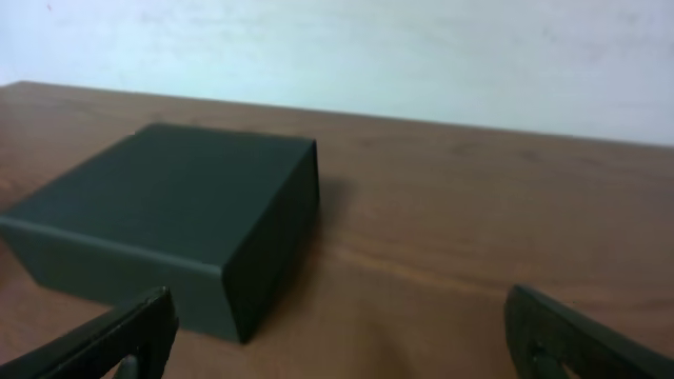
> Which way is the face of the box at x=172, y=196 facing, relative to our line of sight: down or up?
up
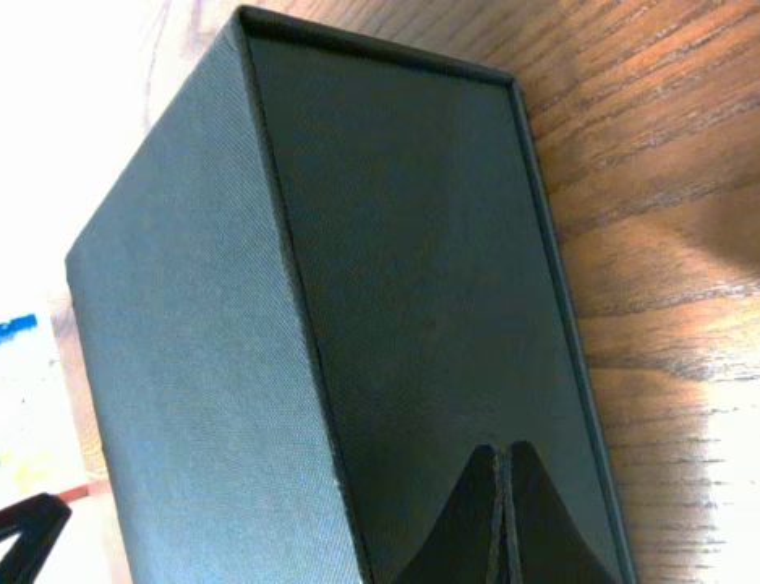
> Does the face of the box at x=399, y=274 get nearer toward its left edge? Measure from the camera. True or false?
true
